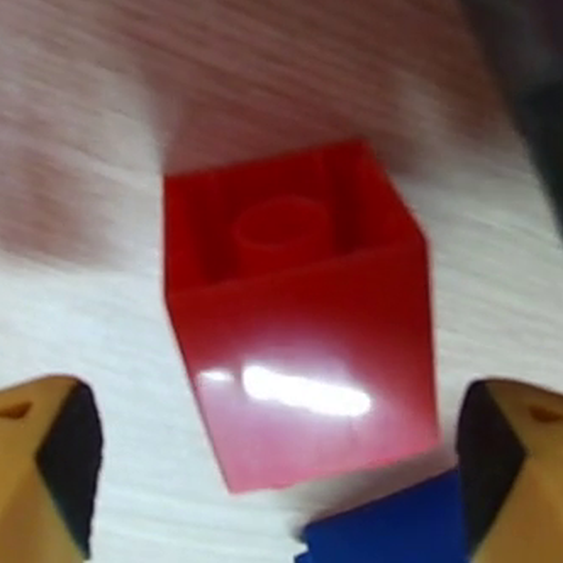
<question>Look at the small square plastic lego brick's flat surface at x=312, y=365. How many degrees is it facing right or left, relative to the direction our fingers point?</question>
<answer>right by 7°</answer>
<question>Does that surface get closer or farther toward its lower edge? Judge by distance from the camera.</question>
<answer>farther</answer>
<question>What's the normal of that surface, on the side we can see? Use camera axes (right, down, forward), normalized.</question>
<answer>[0.13, 0.53, -0.83]</answer>
